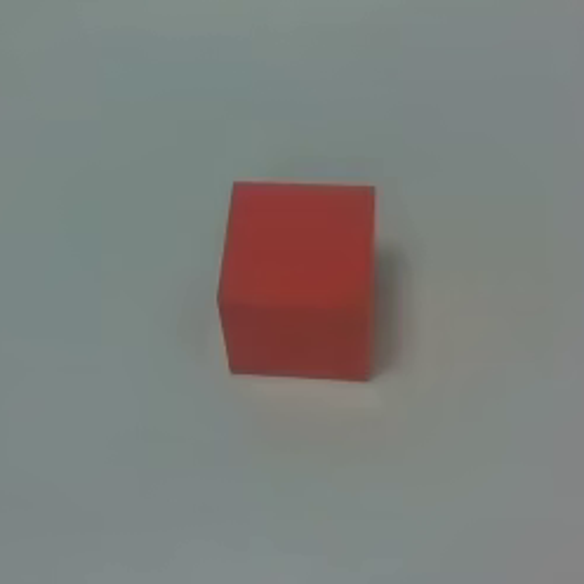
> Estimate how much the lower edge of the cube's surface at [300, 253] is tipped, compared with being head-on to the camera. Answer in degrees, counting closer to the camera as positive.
36
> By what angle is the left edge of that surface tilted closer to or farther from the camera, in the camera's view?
4 degrees farther
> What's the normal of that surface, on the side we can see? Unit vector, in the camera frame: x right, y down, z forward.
x=-0.06, y=-0.56, z=-0.82
